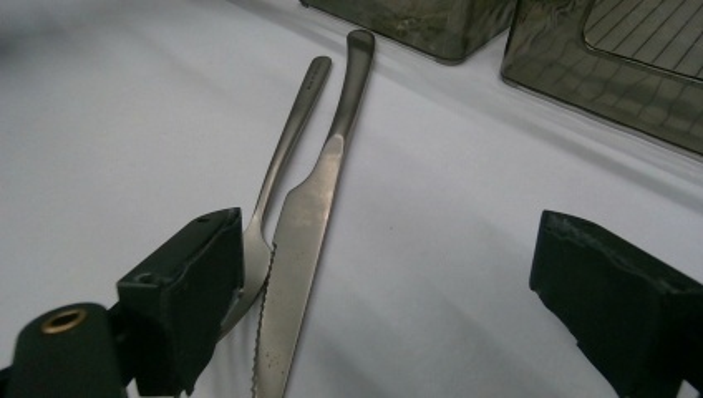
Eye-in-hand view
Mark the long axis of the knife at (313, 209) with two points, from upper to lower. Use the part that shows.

(371, 33) and (252, 395)

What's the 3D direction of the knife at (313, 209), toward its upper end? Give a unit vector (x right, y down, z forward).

[0.20, -0.78, 0.59]

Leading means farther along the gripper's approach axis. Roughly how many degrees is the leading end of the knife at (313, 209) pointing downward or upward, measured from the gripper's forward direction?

Upward by 35 degrees

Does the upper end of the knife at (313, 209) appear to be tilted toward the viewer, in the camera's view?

No

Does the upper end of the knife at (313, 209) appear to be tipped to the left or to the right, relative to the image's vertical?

To the right

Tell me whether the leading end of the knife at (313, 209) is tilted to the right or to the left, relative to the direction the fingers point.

To the right

